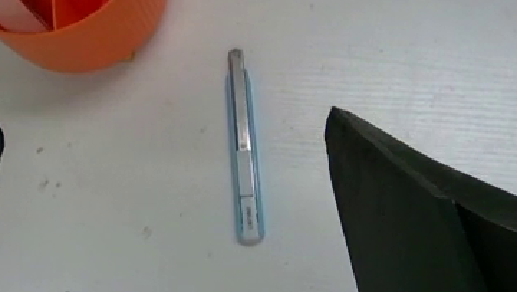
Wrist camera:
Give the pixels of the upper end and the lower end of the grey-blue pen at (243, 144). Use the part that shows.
(236, 49) and (251, 245)

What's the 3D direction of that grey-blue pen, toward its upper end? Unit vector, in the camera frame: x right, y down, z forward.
[-0.08, -0.95, 0.31]

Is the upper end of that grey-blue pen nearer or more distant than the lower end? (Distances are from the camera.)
more distant

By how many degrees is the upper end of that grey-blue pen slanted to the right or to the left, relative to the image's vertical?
left by 5°

